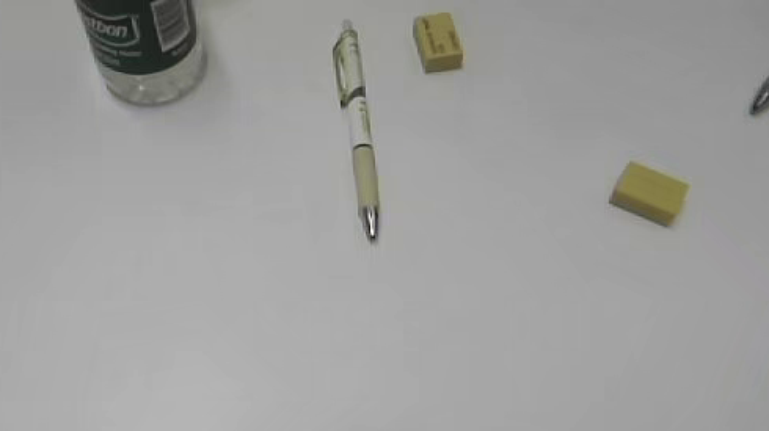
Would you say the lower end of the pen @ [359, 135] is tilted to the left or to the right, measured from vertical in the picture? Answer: Right
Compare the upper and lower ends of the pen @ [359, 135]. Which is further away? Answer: Upper
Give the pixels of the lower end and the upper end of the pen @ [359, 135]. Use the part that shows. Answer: [376, 240] and [342, 21]
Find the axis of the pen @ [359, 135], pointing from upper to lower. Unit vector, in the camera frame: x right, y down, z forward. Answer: (0.14, 0.81, -0.57)
